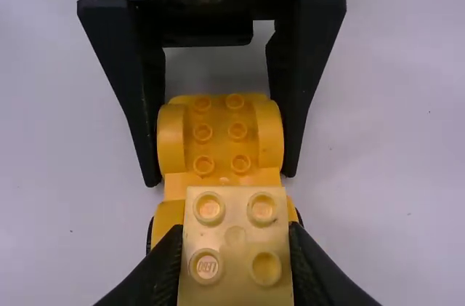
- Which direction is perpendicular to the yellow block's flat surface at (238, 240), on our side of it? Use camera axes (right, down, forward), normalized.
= (-0.02, -0.35, -0.94)
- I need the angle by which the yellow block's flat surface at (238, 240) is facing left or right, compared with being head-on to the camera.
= 0 degrees.
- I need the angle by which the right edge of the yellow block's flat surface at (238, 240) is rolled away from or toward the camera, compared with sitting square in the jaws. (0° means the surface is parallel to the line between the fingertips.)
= 0 degrees.
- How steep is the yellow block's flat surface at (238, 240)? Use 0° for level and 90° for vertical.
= 4 degrees.
